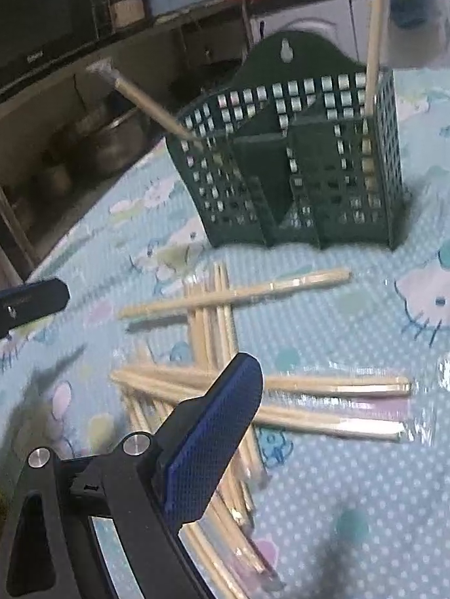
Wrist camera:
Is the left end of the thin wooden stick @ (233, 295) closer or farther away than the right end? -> Farther away
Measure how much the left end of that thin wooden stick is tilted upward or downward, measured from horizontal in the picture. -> 10° downward
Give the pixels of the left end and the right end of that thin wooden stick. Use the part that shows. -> (117, 315) and (351, 274)
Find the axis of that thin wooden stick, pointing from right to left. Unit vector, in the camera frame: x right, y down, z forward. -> [-0.93, 0.17, 0.32]
